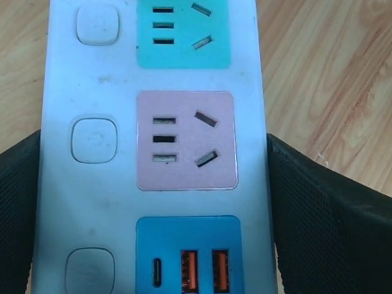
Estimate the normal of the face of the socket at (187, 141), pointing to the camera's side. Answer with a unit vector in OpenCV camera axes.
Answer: x=0.14, y=-0.13, z=-0.98
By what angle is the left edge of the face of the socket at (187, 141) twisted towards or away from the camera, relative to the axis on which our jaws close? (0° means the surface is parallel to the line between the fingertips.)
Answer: 3° towards
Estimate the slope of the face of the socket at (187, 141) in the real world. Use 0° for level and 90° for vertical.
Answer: 1°
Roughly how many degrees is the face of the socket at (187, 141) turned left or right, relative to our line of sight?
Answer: 7° right
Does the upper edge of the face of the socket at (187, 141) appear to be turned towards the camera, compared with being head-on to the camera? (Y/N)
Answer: N
